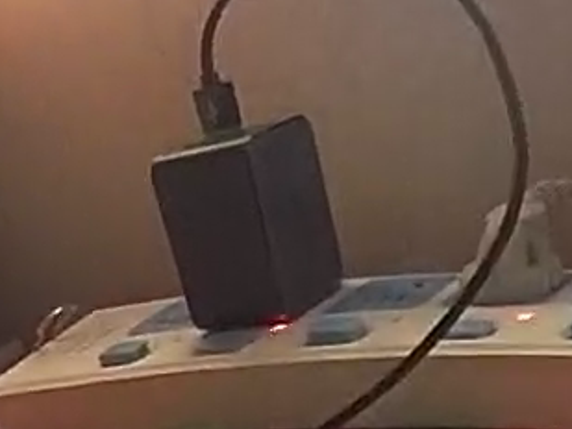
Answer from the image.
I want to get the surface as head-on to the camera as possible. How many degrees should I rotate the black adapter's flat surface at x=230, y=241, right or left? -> Turn it 28 degrees right.
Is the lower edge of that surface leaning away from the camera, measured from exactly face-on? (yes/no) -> Yes.
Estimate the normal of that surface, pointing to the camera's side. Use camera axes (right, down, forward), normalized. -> x=-0.42, y=0.28, z=-0.86
